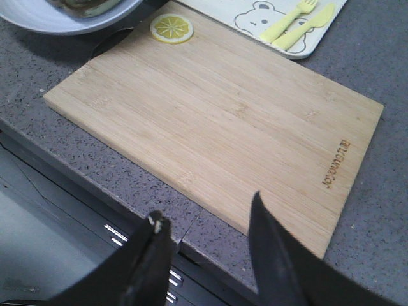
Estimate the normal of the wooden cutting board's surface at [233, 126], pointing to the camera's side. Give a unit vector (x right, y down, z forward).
(0.11, -0.52, -0.85)
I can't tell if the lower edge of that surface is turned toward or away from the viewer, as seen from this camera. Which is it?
toward
